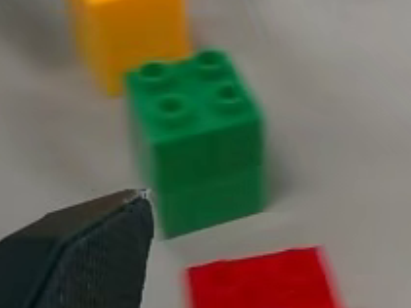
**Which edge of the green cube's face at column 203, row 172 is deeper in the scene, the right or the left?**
the right edge

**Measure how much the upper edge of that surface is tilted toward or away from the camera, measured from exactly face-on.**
toward the camera by 42 degrees

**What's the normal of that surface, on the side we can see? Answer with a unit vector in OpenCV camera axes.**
[0.29, 0.62, -0.73]

